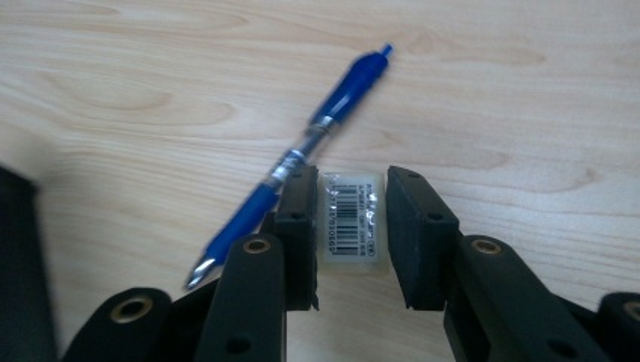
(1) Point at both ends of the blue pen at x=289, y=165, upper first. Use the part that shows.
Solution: x=388, y=44 and x=188, y=289
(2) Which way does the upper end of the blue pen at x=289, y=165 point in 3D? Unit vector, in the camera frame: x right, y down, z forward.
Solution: x=0.60, y=-0.77, z=0.22
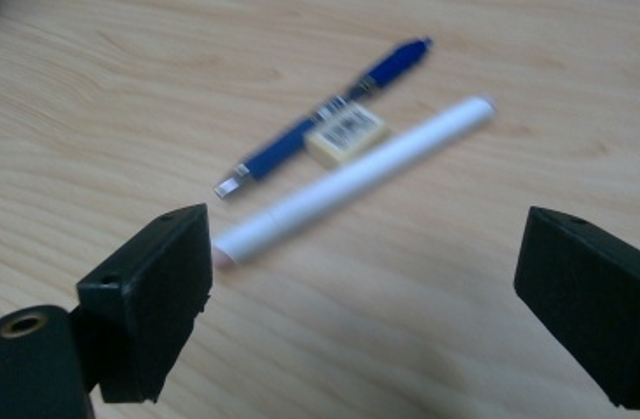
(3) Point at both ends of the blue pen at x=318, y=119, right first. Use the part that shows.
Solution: x=429, y=38 and x=217, y=194
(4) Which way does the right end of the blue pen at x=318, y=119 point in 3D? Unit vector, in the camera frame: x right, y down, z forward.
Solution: x=0.70, y=-0.61, z=0.36
